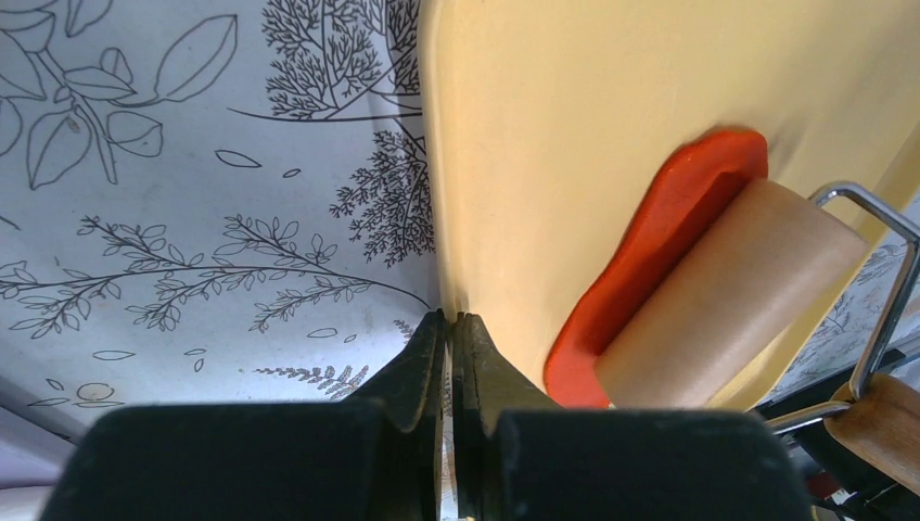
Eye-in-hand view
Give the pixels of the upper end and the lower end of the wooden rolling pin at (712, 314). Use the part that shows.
(817, 205) and (619, 408)
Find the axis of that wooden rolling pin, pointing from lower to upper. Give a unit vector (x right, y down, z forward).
(0.55, -0.77, -0.32)
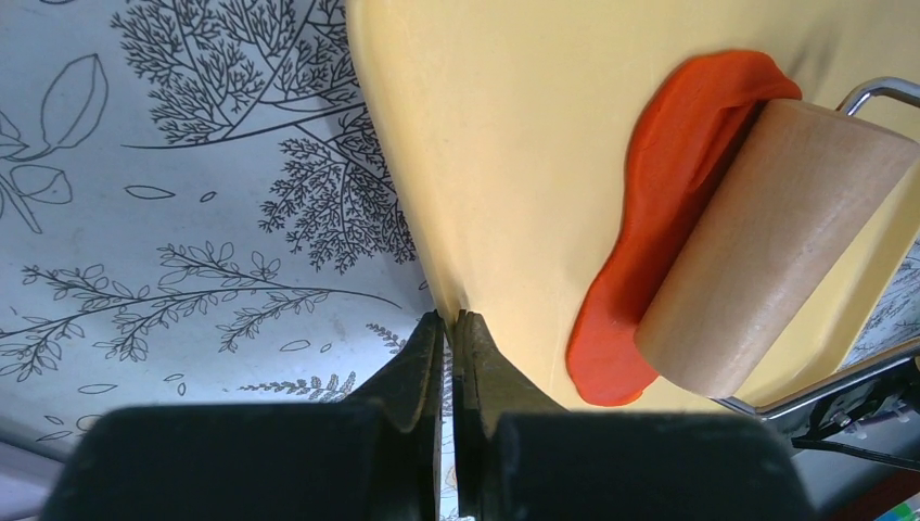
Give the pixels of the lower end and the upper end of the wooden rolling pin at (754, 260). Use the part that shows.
(674, 383) and (848, 115)
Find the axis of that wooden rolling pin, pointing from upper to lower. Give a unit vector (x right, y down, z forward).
(-0.27, 0.85, 0.45)
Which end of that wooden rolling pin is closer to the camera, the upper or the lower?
The upper end
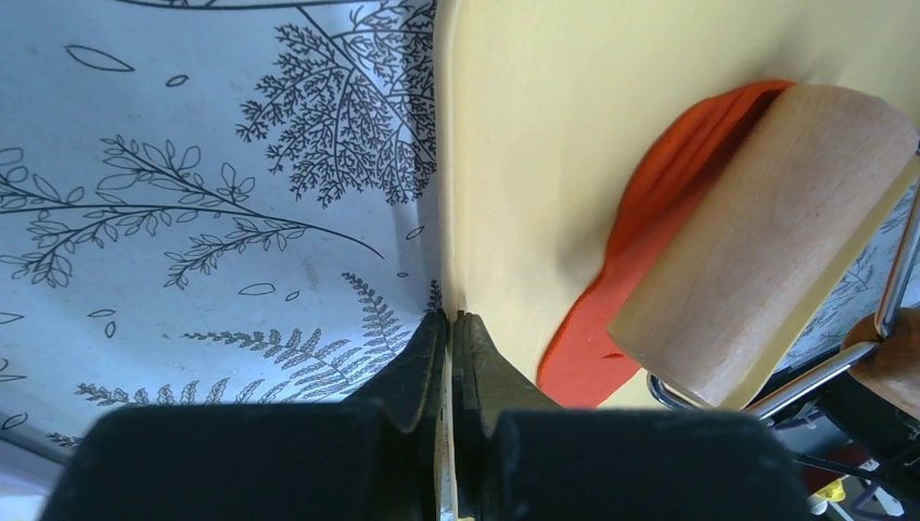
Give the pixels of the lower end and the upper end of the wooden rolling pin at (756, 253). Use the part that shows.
(664, 381) and (870, 96)
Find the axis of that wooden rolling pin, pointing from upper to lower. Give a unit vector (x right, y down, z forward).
(-0.52, 0.84, 0.14)
